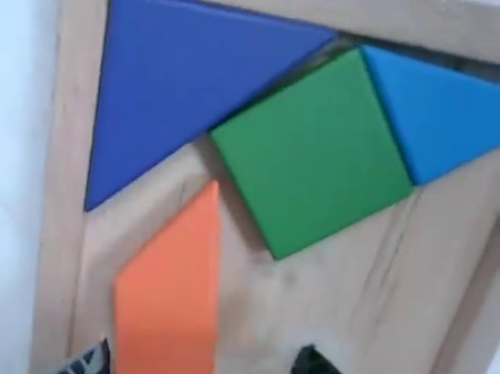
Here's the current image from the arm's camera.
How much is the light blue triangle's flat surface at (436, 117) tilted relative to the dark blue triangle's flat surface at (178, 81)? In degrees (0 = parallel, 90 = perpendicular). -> 0°.
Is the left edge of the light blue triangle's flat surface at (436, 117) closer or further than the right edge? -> Closer.
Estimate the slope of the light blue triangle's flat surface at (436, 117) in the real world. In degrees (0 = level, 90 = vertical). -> 2°.
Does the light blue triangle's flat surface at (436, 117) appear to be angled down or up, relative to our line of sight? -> Down.
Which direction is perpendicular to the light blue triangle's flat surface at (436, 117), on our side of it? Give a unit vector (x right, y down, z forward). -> [0.14, 0.24, -0.96]
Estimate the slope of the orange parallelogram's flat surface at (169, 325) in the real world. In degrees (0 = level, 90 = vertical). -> 4°.
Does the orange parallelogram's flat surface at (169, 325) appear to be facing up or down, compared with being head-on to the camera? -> Down.
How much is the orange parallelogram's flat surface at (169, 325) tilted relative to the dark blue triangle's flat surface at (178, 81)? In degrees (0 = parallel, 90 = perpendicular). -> 4°.
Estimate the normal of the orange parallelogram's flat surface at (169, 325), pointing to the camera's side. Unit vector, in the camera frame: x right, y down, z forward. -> [0.16, 0.16, -0.97]
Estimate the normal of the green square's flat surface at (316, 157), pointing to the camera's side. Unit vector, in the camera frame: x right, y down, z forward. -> [0.16, 0.26, -0.95]
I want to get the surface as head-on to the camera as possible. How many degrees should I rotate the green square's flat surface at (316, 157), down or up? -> Turn it up by 13°.
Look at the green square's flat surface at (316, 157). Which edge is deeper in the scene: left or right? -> Right.
